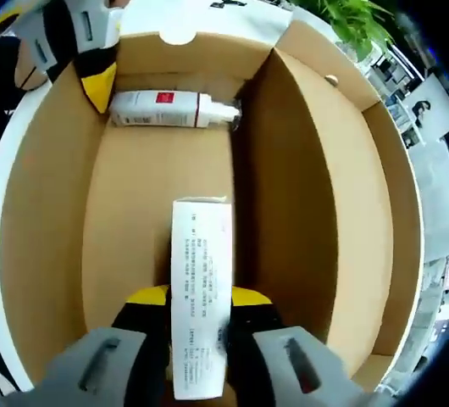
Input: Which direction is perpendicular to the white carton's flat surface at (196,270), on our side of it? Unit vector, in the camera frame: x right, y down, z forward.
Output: (0.17, -0.21, -0.96)
